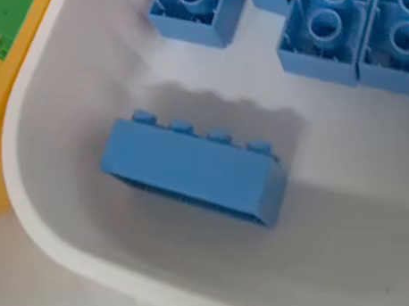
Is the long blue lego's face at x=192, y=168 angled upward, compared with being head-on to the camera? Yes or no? yes
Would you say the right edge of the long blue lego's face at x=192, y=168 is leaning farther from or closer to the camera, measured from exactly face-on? closer to the camera
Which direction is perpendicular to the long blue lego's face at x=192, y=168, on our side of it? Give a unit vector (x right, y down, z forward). (-0.31, -0.26, -0.91)
